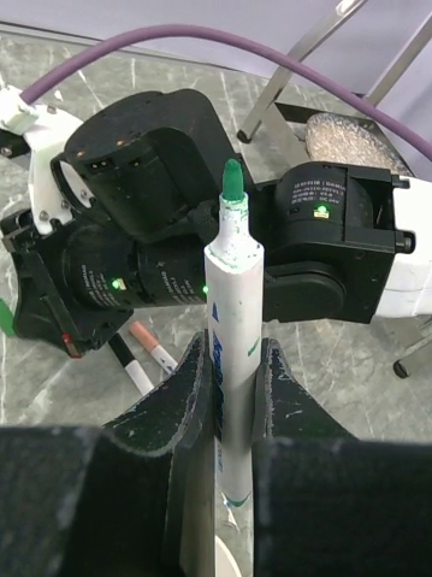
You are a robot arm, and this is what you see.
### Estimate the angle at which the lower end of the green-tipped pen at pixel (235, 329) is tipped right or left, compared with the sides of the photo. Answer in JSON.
{"direction": "right", "degrees": 1}

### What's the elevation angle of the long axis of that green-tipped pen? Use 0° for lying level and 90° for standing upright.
55 degrees

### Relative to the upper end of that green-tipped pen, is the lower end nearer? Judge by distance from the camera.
no

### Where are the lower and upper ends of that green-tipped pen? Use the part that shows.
(237, 507) and (234, 160)

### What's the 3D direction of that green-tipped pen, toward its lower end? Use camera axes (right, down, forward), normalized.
[0.03, 0.85, 0.52]

